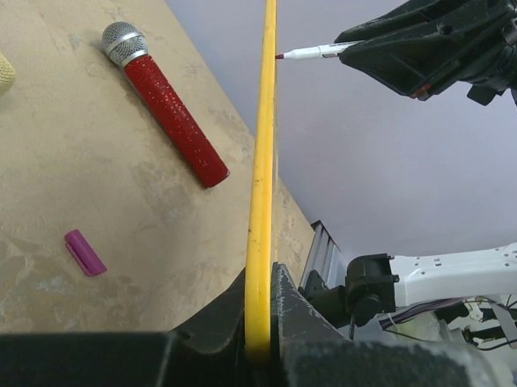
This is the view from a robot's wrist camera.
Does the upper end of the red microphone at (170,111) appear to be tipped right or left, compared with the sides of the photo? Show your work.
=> Ends: upper (110,24); lower (219,182)
Result: Left.
